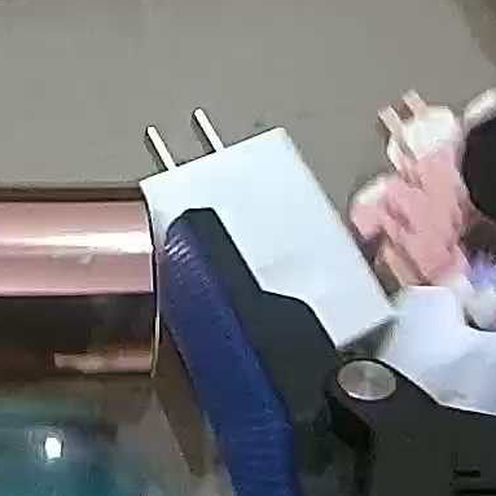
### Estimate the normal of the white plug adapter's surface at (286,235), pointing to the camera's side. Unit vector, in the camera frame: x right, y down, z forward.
x=0.25, y=-0.43, z=-0.87

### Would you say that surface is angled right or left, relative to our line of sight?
Right

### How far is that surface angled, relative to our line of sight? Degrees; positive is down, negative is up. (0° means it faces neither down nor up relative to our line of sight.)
-28

